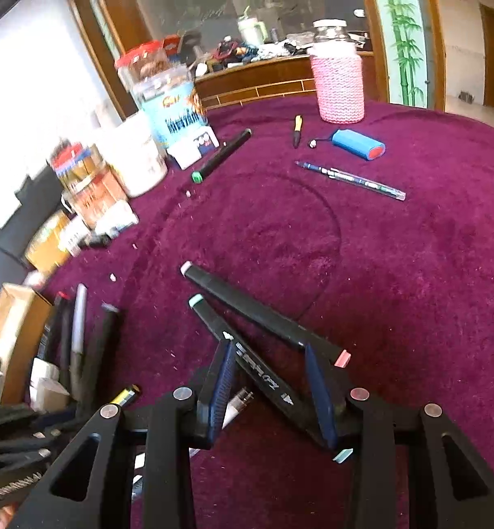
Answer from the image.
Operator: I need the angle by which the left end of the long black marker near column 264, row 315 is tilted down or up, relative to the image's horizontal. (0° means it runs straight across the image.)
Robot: Up by 30 degrees
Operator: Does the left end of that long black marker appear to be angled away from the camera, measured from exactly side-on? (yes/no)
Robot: Yes
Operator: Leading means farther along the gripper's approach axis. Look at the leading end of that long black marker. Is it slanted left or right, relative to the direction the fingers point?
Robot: Left
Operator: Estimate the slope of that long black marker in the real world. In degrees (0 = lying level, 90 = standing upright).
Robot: 1 degree
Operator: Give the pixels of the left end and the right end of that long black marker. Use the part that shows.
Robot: column 182, row 266 and column 348, row 362
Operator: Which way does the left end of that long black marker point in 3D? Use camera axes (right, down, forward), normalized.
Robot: [-0.74, -0.35, 0.57]
